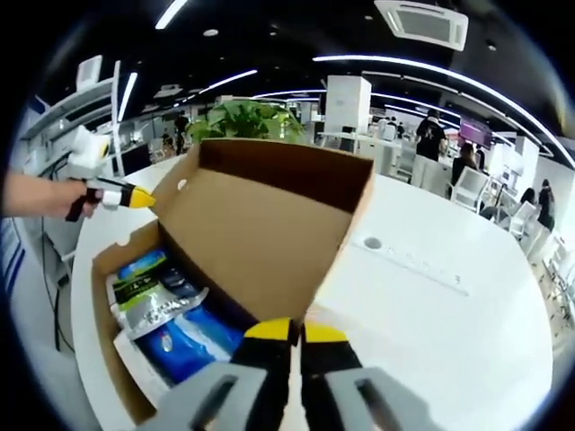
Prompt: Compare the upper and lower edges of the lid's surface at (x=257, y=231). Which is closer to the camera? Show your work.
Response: Normal (right, down, forward): x=-0.28, y=-0.54, z=-0.79
Result: lower

